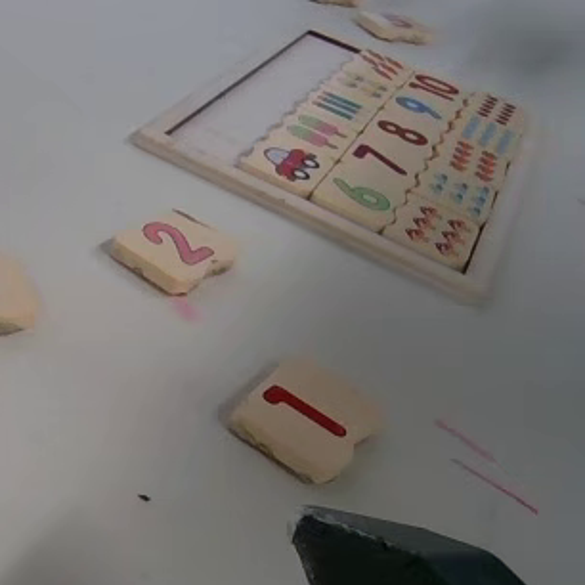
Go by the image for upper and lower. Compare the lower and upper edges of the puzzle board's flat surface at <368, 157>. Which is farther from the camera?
Upper
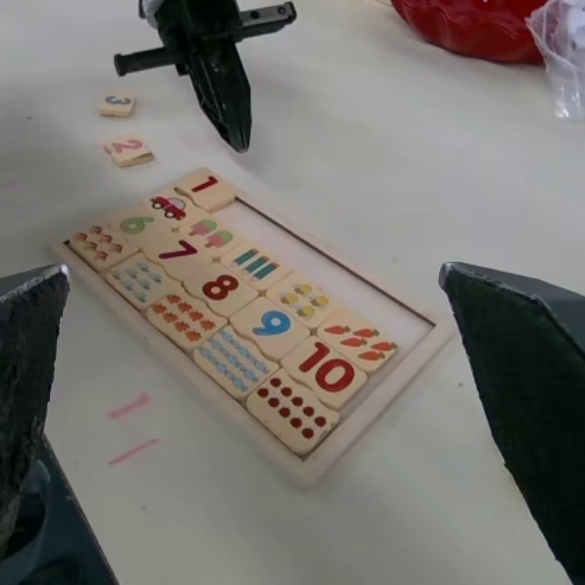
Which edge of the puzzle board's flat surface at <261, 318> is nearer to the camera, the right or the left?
Left
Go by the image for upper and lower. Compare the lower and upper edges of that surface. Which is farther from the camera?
Upper
